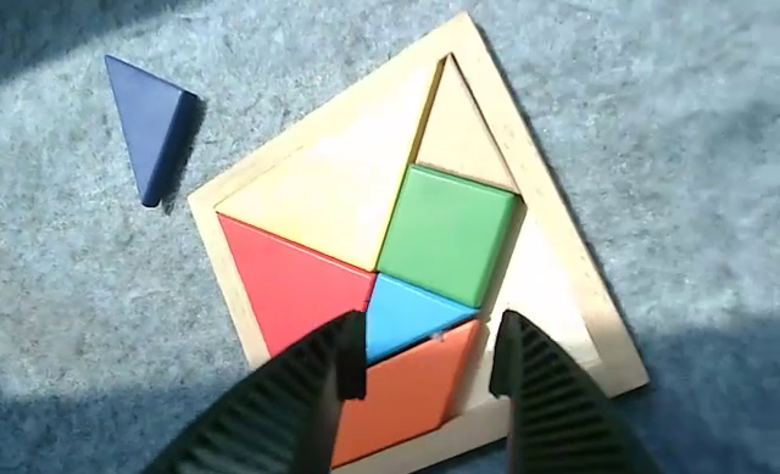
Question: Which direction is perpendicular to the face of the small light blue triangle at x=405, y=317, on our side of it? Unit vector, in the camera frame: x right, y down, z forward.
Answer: [-0.38, 0.01, -0.93]

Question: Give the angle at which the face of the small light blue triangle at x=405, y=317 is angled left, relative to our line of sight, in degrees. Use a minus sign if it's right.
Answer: 21

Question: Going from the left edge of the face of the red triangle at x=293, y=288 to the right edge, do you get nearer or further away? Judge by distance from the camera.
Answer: Nearer.

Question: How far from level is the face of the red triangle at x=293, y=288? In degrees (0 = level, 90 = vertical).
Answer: 1 deg.

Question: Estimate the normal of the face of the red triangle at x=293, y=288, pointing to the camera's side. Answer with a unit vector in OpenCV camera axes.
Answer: [-0.40, 0.02, -0.92]

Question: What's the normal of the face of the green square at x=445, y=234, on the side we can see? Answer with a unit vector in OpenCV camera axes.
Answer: [-0.40, 0.00, -0.92]

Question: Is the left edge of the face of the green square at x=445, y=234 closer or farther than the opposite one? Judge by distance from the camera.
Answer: Farther.

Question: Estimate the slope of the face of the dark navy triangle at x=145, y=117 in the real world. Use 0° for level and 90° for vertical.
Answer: 0 deg.

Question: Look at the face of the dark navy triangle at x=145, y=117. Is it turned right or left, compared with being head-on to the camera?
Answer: Left.

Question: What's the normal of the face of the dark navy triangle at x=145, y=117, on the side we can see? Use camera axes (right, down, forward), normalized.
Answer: [-0.39, -0.01, -0.92]

